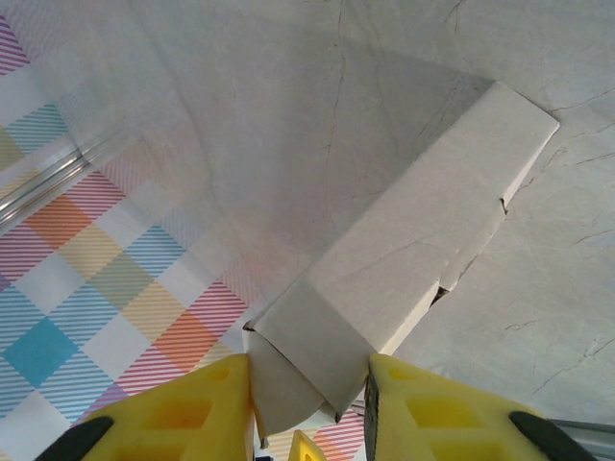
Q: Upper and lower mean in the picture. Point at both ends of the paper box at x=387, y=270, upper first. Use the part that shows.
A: x=535, y=106 and x=248, y=421
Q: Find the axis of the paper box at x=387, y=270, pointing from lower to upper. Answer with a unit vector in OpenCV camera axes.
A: x=0.68, y=-0.63, z=0.38
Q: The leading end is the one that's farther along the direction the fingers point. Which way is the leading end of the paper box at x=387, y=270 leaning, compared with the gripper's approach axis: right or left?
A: Right.
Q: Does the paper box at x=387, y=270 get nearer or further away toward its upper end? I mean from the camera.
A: Further away.
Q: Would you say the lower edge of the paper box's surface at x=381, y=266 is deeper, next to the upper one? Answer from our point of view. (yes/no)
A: No.
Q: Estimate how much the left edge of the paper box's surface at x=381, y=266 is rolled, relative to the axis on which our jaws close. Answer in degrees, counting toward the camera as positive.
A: 4
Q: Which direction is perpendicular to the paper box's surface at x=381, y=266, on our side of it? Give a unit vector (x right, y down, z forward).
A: x=0.06, y=-0.47, z=-0.88
